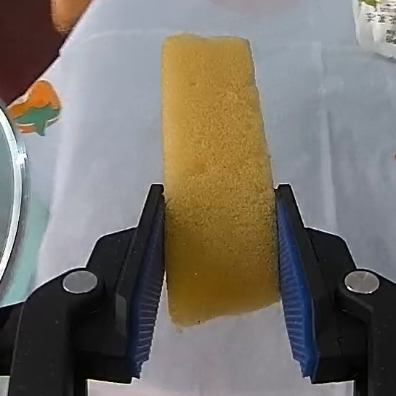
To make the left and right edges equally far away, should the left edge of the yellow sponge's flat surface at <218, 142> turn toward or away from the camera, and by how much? turn it away from the camera by 4°
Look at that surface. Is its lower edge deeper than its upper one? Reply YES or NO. NO
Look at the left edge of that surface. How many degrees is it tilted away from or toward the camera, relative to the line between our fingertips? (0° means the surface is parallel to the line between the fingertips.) toward the camera by 3°
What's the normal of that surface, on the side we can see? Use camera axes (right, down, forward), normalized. x=0.02, y=-0.39, z=-0.92
